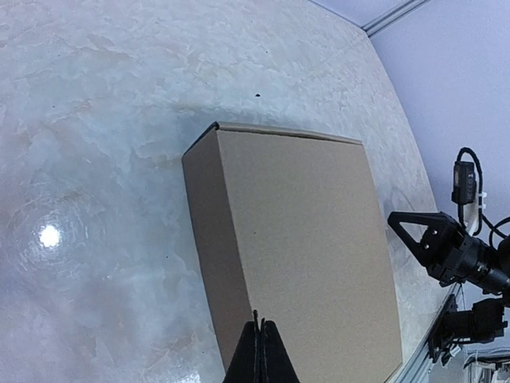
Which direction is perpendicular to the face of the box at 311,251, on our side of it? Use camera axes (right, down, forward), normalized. [0.57, -0.25, -0.78]
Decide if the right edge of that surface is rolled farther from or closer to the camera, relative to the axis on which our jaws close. Farther from the camera
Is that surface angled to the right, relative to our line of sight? Yes
